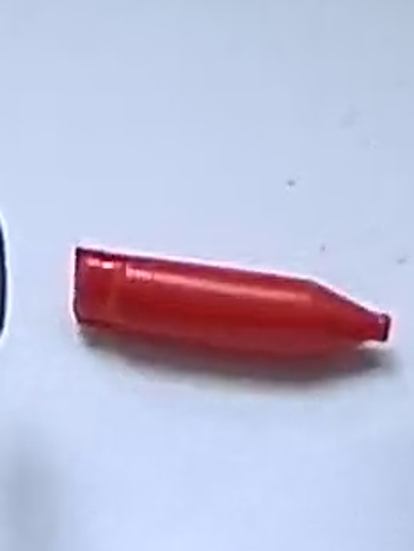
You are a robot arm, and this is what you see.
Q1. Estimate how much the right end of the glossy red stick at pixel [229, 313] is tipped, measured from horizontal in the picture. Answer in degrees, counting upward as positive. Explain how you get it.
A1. Ends: right [389, 333]; left [69, 288]
Result: -8

